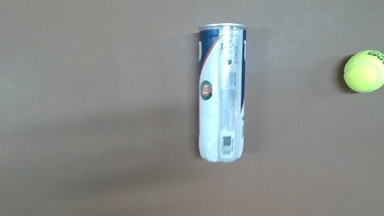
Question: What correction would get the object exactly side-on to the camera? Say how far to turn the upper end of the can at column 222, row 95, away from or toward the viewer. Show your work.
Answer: Ends: upper column 224, row 23; lower column 221, row 162
Axis, lower to upper (right, down, forward): (-0.01, -0.99, -0.11)
Result: turn it away from the viewer by 4°

